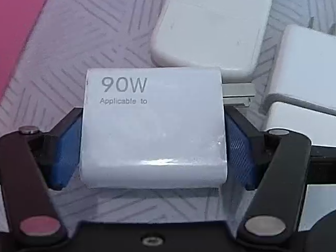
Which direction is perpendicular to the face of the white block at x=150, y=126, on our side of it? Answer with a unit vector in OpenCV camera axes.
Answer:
(-0.02, -0.26, -0.97)
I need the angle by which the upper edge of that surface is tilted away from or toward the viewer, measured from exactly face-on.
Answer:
15 degrees away
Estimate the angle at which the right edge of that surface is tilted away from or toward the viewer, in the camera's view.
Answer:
4 degrees toward
